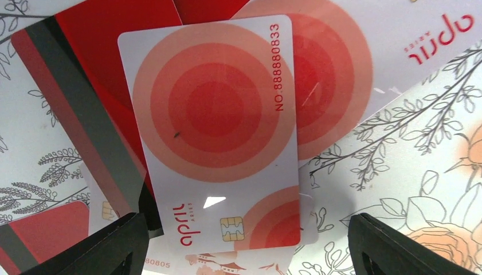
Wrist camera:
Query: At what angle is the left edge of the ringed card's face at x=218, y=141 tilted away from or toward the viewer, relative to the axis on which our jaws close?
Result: 1 degree away
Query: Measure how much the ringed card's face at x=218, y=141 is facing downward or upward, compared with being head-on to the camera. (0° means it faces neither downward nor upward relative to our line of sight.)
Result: 19 degrees down
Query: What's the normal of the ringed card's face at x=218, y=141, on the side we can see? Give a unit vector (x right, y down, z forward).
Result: (-0.05, 0.31, -0.95)
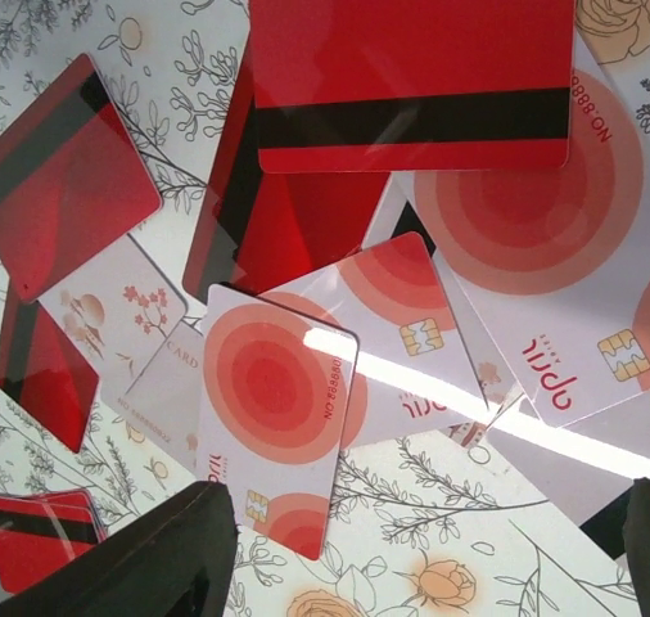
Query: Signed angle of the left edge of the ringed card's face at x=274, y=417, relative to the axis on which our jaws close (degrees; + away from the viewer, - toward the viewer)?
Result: 20
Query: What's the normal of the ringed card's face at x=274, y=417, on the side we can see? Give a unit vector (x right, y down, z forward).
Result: (-0.52, 0.24, -0.82)
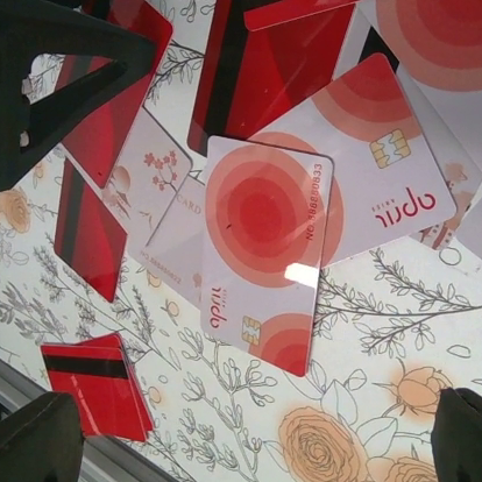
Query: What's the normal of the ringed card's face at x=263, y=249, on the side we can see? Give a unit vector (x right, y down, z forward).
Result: (-0.61, 0.23, -0.76)
